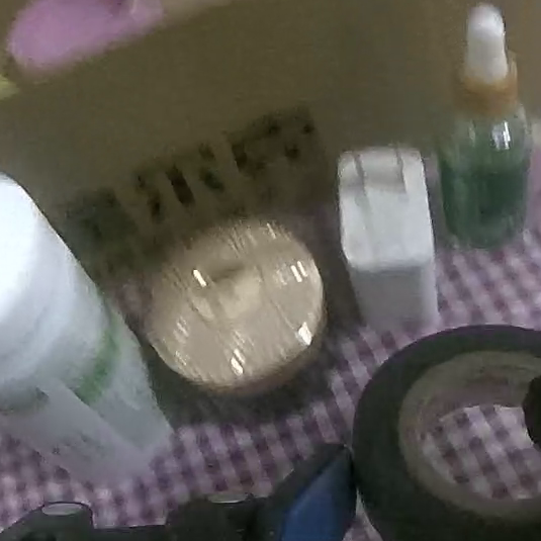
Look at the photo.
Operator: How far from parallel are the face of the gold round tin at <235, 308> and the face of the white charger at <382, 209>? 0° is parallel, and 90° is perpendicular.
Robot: 3 degrees.
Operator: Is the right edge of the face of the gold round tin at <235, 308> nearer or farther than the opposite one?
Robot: Nearer.
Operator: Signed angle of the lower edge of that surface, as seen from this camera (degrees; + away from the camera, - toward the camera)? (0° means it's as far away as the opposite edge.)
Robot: -25
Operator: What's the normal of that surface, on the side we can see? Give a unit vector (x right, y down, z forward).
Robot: [-0.20, -0.46, -0.87]
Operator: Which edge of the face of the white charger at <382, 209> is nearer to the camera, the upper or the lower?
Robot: Lower.
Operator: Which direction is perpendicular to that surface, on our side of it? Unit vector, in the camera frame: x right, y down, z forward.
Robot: [-0.22, -0.50, -0.84]
